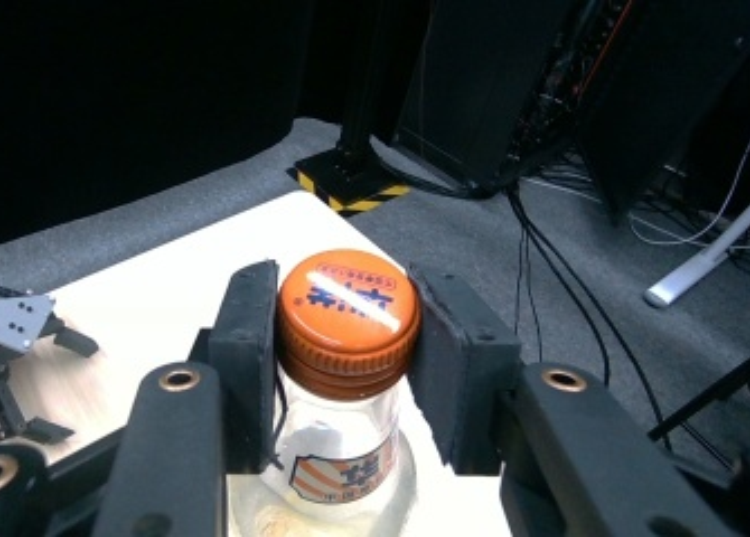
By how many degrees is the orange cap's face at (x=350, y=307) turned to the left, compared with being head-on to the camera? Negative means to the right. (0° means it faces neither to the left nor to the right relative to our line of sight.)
-6
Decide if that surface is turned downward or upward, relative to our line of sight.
upward
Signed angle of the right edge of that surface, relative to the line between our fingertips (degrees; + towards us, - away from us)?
0
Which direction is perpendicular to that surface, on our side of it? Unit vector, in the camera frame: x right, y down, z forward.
[0.11, -0.73, -0.67]
